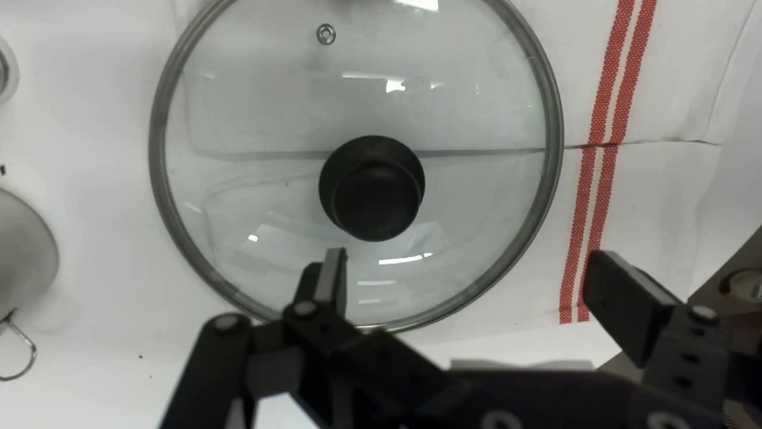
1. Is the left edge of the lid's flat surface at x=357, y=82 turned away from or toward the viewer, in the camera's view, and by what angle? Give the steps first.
Normal (right, down, forward): [0.11, 0.36, -0.93]
Result: 3 deg toward.
